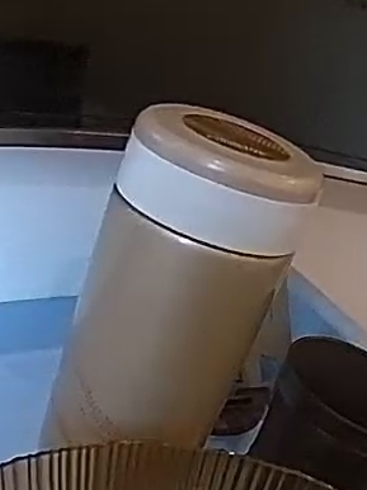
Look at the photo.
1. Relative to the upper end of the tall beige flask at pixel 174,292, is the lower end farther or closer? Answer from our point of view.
farther
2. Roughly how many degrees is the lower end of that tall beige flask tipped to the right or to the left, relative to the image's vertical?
22° left
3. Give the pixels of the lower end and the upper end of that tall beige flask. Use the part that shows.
105,468 and 244,119
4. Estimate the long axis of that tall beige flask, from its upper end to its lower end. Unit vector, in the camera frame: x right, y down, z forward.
x=-0.33, y=0.85, z=0.40
